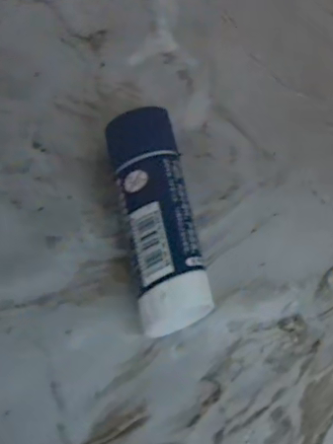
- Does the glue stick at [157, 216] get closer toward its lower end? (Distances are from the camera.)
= Yes.
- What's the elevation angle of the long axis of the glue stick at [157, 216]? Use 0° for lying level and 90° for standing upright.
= 1°.
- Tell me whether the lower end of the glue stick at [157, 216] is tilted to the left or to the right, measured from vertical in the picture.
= Right.
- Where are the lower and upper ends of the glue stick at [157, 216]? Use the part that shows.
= [176, 330] and [139, 107]
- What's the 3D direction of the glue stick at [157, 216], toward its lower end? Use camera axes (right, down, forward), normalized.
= x=0.24, y=0.90, z=-0.37
